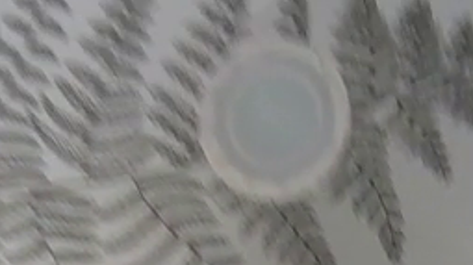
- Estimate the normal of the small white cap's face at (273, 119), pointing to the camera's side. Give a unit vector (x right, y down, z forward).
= [-0.07, 0.06, -1.00]
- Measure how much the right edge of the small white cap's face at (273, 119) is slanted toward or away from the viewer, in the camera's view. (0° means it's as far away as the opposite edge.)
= toward the viewer by 2 deg
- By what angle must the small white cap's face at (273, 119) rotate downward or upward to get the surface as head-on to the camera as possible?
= turn it upward by 3 deg
